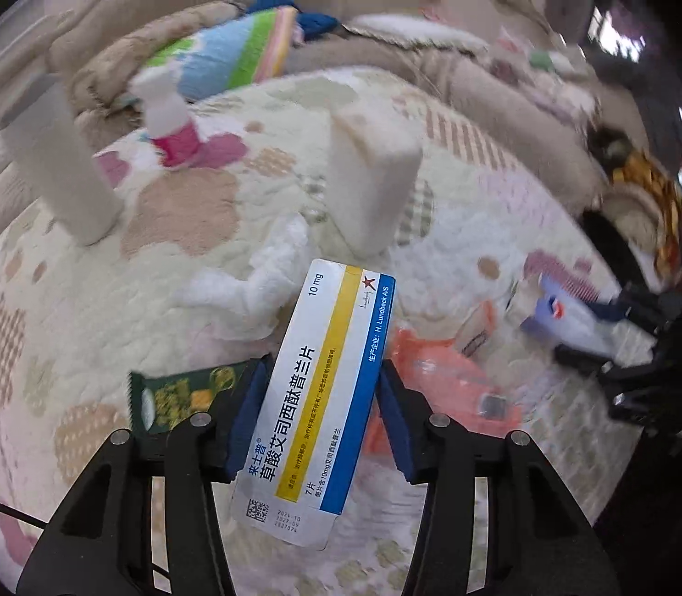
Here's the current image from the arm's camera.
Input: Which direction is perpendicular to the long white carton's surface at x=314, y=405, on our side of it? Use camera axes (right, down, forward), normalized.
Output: (0.04, -0.49, -0.87)
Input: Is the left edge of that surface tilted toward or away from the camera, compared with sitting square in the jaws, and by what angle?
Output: 2° away.
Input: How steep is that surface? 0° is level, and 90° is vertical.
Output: 4°.
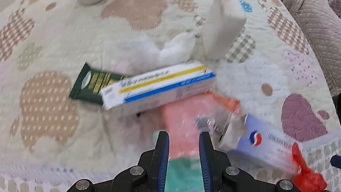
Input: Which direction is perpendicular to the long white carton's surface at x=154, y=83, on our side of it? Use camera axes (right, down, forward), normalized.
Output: (0.02, -0.76, -0.65)
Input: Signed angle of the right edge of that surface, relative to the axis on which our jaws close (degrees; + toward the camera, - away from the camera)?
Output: -3
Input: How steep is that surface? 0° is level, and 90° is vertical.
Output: 26°.
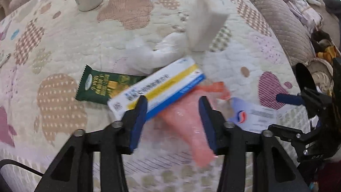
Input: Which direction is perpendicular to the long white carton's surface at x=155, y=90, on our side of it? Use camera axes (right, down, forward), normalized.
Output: (0.22, -0.27, -0.94)
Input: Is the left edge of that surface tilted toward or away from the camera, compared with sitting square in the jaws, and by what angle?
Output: 13° toward.
